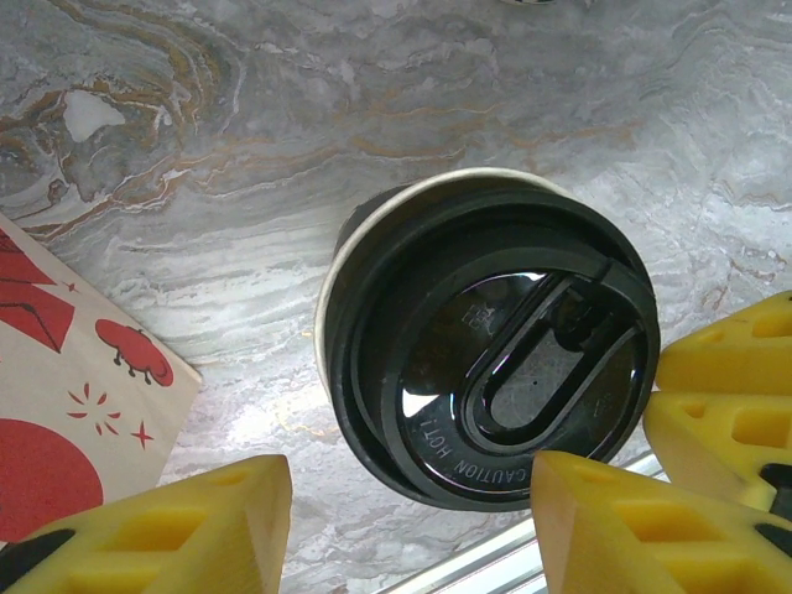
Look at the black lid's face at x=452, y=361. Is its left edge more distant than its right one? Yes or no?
no
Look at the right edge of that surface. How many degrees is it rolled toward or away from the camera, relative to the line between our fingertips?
12 degrees away
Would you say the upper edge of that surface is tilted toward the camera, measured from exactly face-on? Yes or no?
yes
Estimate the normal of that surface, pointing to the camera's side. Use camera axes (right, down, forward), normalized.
[0.19, 0.28, -0.94]
